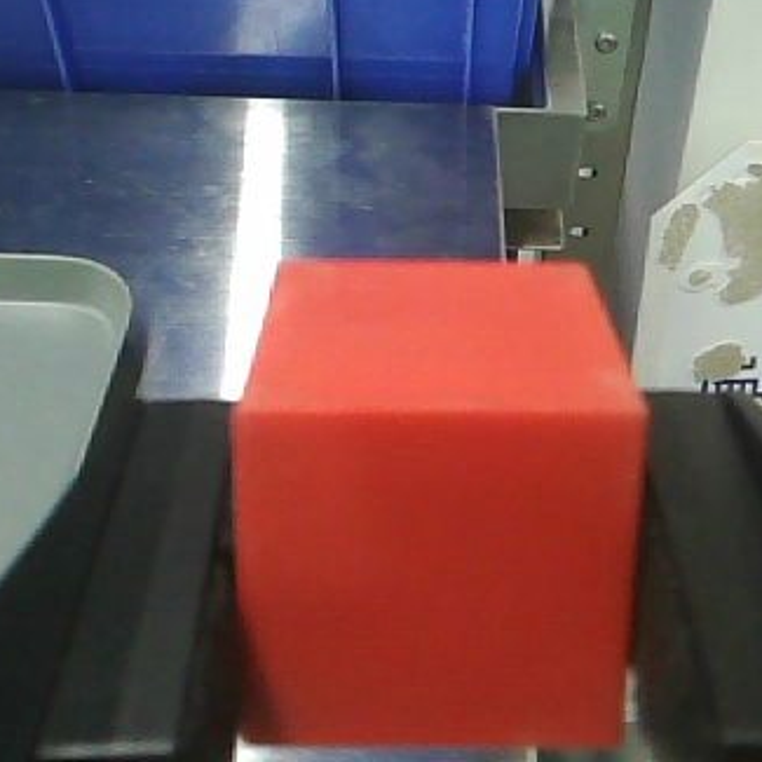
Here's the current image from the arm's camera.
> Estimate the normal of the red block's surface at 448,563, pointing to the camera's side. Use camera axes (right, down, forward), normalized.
[0.02, 0.44, -0.90]
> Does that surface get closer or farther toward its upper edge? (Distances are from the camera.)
closer
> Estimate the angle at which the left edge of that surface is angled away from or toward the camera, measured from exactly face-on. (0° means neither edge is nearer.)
toward by 5°
